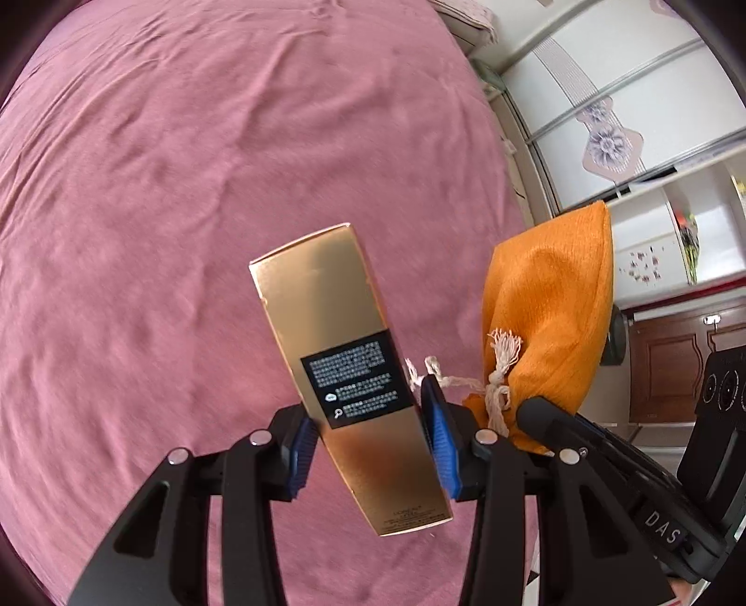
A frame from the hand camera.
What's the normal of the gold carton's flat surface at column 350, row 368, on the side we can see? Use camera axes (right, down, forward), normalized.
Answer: [0.03, 0.09, -1.00]
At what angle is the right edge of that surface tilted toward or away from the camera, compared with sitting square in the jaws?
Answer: away by 1 deg
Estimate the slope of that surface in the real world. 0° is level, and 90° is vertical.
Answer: 28 deg
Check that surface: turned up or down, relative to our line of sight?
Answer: down
